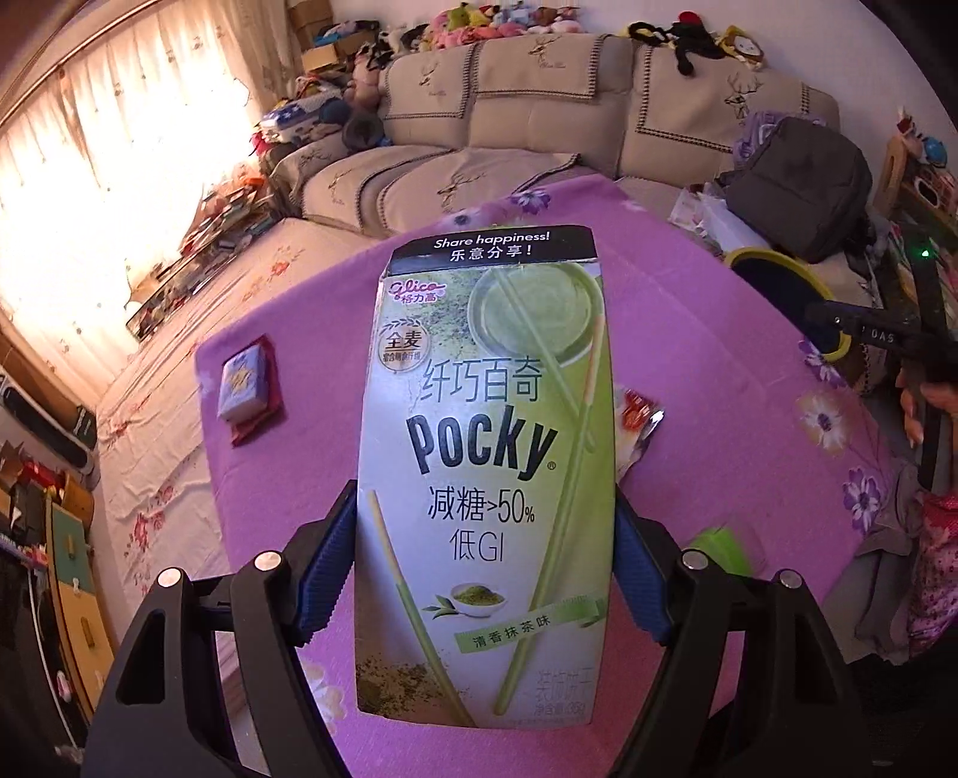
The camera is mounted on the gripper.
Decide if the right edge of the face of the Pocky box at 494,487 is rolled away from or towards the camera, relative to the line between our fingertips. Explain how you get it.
Normal (right, down, forward): [-0.13, -0.35, -0.93]
Line between the fingertips: [1.00, 0.01, 0.02]
Result: Towards
